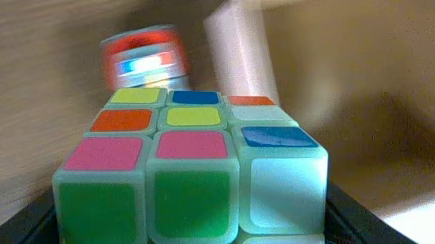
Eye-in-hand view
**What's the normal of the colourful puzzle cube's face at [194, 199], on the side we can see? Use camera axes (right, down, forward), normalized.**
[0.10, 0.33, -0.94]

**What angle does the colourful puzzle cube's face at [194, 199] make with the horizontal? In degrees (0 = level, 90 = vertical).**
15°

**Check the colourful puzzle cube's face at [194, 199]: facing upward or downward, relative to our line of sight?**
downward

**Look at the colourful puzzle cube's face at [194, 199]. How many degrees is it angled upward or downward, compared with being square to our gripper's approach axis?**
17° upward

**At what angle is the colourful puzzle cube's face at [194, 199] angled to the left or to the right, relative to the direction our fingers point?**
2° to the right

